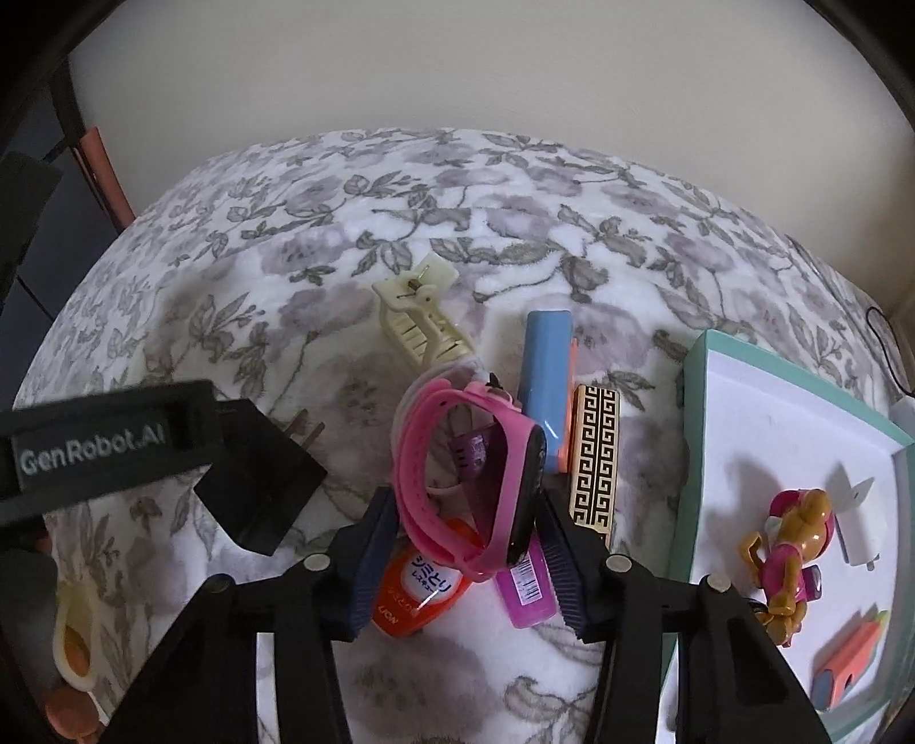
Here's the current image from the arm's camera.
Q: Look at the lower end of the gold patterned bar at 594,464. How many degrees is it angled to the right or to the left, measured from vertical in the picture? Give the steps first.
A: Ends: lower 589,544; upper 595,383
Result: 2 deg left
